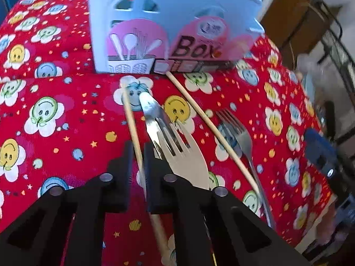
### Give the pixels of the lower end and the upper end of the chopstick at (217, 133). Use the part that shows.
(261, 197) and (166, 72)

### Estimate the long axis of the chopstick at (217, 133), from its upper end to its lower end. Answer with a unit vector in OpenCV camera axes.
[0.61, 0.79, -0.07]

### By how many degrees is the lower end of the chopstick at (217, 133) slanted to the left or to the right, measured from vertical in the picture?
37 degrees to the right

